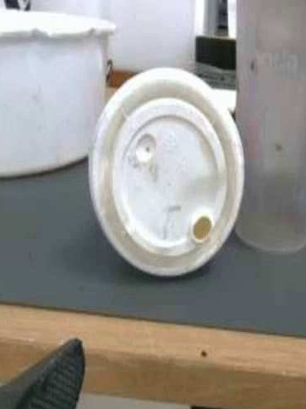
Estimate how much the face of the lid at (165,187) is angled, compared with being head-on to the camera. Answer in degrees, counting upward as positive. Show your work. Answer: Normal (right, down, forward): x=0.04, y=0.11, z=-0.99
Result: -5
